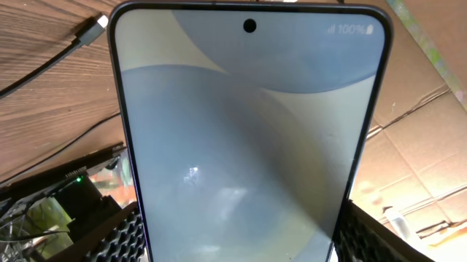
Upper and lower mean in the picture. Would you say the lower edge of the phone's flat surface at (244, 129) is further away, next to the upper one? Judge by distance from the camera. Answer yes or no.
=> Yes
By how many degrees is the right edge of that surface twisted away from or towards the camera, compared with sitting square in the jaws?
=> Towards the camera by 1°
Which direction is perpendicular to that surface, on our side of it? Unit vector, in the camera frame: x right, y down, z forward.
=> x=-0.02, y=0.41, z=-0.91
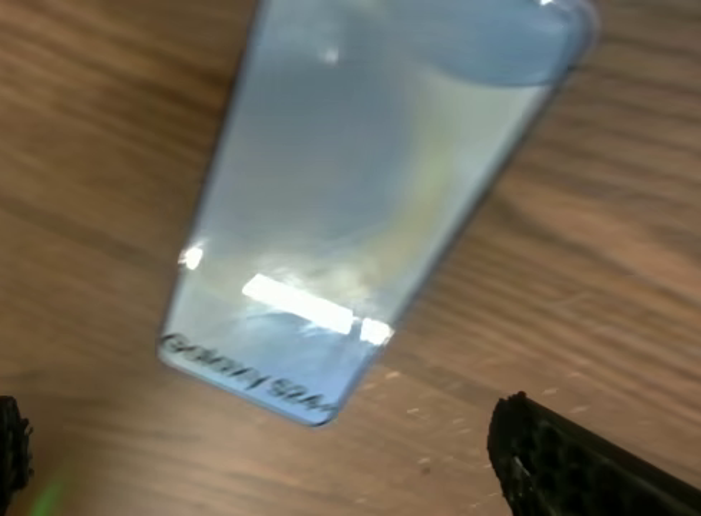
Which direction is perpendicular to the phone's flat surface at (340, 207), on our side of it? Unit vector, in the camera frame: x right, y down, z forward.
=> x=-0.03, y=0.47, z=-0.88
